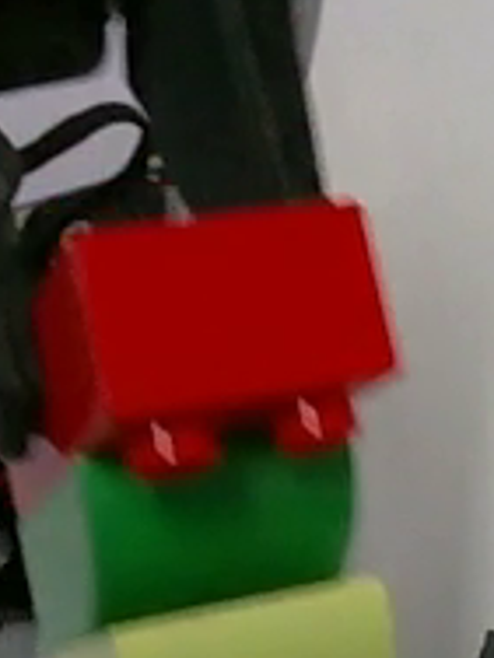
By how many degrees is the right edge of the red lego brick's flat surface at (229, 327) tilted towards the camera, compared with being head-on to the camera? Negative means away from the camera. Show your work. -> Normal (right, down, forward): (0.28, -0.24, -0.93)
Result: -16
